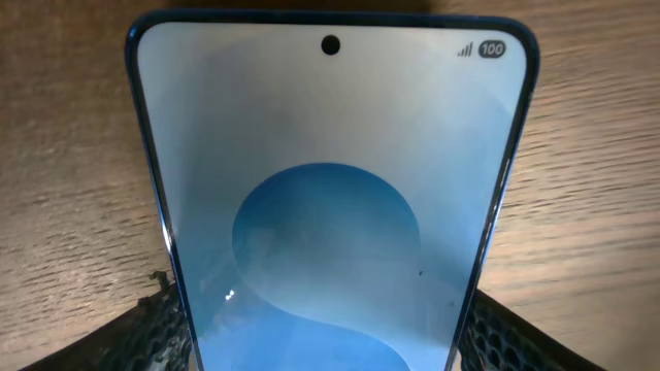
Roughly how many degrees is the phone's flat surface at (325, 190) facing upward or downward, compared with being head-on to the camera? Down by 24°.
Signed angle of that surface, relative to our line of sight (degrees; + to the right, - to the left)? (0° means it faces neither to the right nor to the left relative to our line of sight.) 0
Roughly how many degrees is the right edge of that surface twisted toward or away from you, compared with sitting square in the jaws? Away by 1°.
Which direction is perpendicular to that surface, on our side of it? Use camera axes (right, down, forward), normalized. (0.01, 0.39, -0.92)
